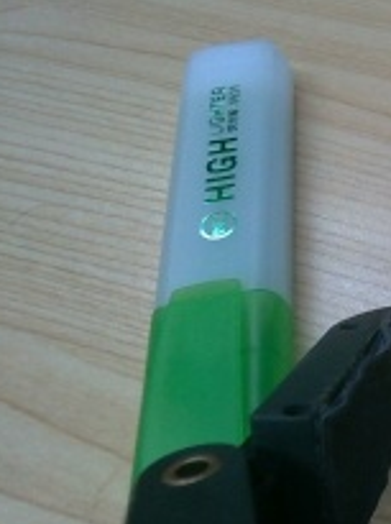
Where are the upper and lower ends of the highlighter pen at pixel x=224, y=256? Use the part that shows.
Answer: x=245, y=35 and x=206, y=473
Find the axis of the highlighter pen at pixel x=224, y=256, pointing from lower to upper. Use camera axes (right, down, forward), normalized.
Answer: x=0.10, y=-0.81, z=0.58
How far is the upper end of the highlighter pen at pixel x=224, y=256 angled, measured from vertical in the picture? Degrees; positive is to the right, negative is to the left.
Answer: 5
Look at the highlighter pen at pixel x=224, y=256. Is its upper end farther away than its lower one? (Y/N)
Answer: Y
